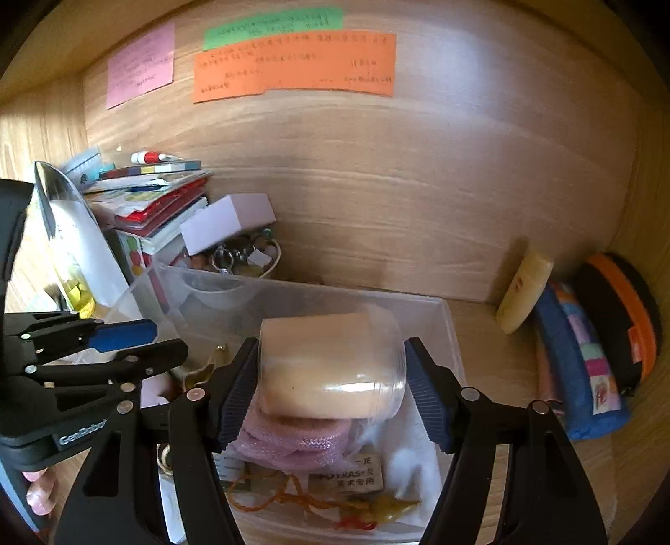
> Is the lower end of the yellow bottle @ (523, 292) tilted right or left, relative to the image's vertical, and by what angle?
left by 28°
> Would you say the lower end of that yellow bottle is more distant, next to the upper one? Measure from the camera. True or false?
true
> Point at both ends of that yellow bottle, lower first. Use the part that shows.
(501, 330) and (542, 253)
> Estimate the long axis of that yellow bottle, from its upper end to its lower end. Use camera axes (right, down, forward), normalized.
[-0.02, 0.80, 0.60]
